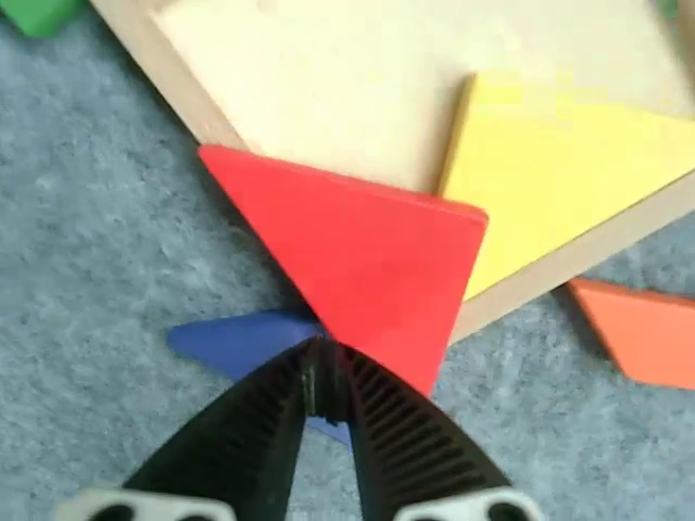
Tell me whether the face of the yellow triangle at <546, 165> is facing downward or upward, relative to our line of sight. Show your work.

Normal (right, down, forward): x=-0.01, y=0.34, z=-0.94
Result: Downward

